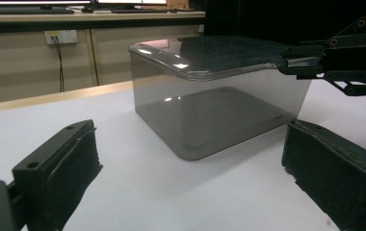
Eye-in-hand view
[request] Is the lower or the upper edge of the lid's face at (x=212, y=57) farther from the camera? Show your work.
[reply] Normal (right, down, forward): (0.06, -0.87, -0.49)
Result: Upper
